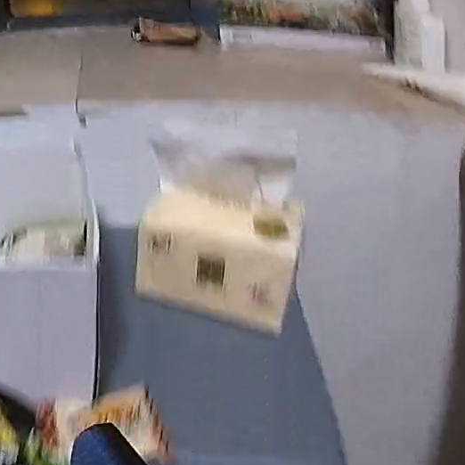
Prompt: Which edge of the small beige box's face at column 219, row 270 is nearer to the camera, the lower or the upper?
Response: The upper edge

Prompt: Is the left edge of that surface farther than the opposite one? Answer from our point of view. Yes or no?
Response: Yes

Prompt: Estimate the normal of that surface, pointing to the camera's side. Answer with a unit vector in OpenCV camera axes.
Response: (-0.22, 0.44, -0.87)

